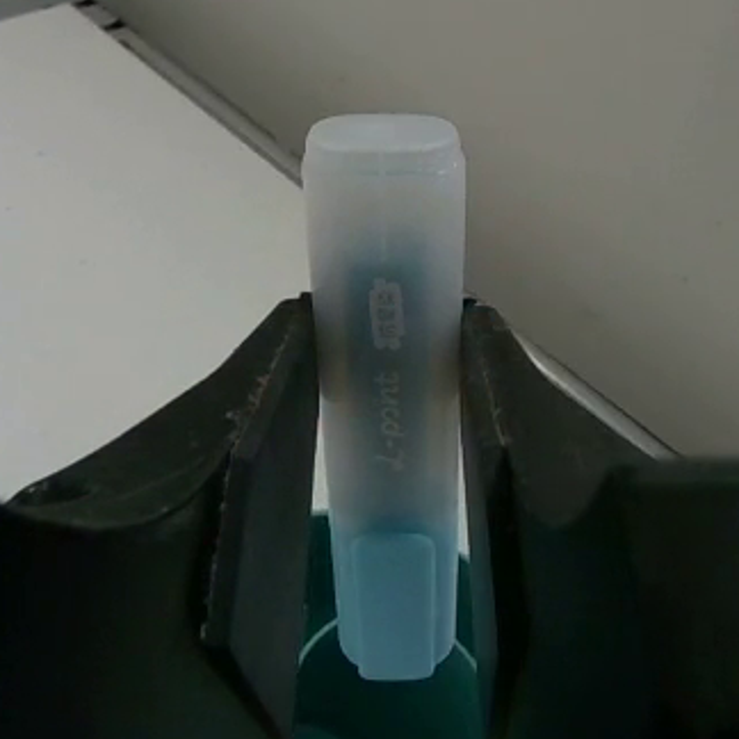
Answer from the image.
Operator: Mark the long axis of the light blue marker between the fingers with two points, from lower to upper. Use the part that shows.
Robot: (399, 679) and (383, 115)
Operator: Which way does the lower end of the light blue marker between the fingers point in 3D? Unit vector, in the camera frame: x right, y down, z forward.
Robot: x=0.04, y=0.82, z=0.57
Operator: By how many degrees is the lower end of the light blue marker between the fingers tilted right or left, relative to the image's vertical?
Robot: 2° right
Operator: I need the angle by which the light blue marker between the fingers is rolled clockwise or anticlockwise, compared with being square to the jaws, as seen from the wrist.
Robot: 0°
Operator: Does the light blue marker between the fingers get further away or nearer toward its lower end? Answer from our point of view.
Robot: further away
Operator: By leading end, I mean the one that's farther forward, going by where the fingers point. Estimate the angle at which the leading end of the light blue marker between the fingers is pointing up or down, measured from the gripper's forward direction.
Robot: 65° up
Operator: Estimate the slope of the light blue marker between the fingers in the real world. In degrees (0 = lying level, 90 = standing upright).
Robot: 63°
